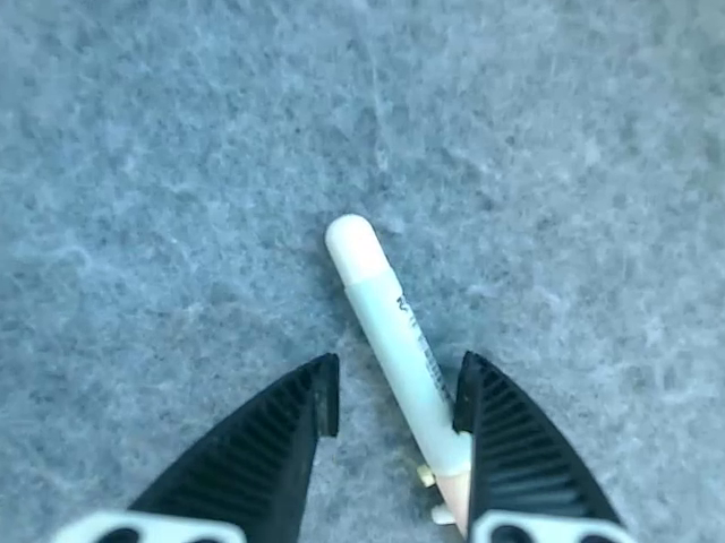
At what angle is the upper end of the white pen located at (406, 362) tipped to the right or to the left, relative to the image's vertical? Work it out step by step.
Ends: upper (342, 215); lower (478, 530)
Result: 23° left
